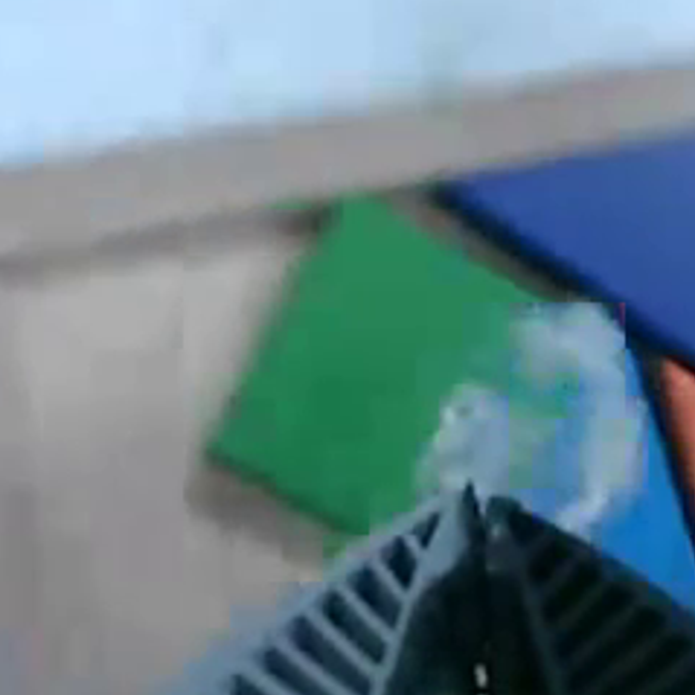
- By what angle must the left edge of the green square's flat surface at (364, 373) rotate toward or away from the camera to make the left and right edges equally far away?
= turn it away from the camera by 2°
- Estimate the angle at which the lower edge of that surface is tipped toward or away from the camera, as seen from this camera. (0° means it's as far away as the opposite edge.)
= toward by 2°
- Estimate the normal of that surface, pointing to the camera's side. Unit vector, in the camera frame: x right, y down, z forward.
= x=0.03, y=-0.06, z=-1.00
